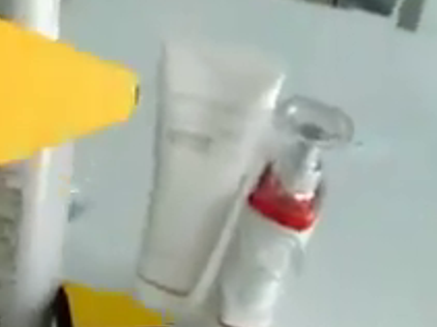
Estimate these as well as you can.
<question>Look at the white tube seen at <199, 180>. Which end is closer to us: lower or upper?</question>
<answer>Upper</answer>
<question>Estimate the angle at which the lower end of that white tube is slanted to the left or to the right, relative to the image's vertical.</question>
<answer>14 degrees left</answer>
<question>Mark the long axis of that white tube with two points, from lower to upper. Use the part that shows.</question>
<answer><158, 309> and <226, 46></answer>
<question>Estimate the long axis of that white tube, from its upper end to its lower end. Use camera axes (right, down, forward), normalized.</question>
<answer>(-0.21, 0.83, 0.51)</answer>
